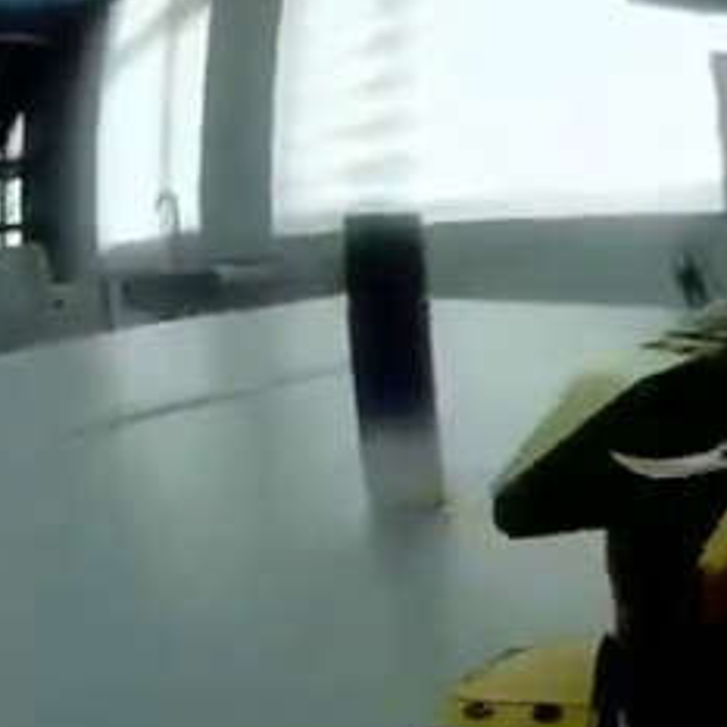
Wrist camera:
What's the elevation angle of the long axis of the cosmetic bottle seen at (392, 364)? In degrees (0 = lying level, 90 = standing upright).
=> 90 degrees.
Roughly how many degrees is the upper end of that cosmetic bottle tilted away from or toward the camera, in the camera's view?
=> 11 degrees toward the camera.
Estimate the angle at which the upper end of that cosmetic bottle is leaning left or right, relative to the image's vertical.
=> 5 degrees left.
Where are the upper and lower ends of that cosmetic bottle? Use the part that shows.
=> (383, 214) and (410, 513)
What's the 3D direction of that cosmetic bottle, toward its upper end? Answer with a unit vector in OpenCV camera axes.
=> x=-0.10, y=-0.98, z=-0.18
